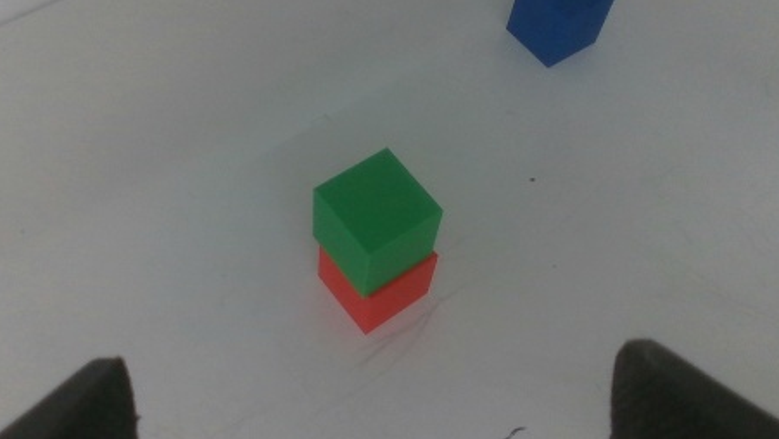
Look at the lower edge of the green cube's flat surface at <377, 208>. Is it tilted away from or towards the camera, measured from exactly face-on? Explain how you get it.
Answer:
Normal (right, down, forward): [0.13, -0.46, -0.88]
Result: towards
